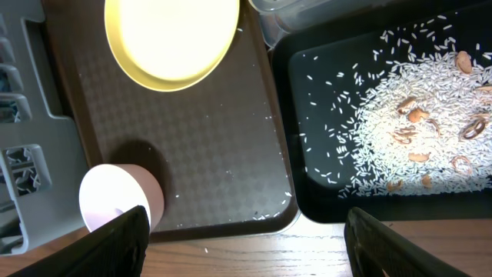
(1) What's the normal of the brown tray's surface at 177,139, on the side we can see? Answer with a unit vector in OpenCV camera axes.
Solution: [-0.32, 0.14, -0.94]
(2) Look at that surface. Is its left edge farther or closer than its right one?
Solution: farther
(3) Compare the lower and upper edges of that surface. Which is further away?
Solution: the lower edge
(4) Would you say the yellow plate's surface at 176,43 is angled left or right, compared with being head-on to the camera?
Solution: left
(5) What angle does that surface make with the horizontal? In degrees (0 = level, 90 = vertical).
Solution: 1°
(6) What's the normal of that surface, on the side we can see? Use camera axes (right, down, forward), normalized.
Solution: [-0.31, 0.14, -0.94]
